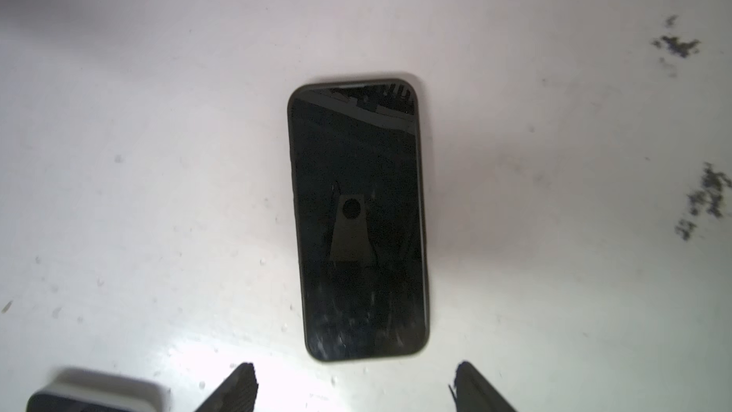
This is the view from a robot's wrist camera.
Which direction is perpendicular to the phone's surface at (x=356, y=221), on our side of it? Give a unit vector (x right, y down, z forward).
x=0.05, y=-0.02, z=-1.00
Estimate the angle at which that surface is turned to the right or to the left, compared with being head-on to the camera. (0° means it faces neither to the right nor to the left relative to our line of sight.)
1 deg right.
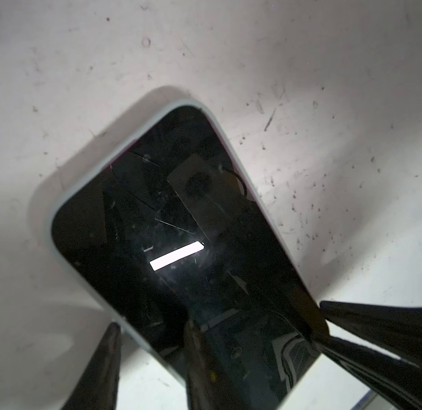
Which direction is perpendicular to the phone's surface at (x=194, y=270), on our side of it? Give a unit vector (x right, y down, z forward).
x=0.55, y=0.15, z=-0.82
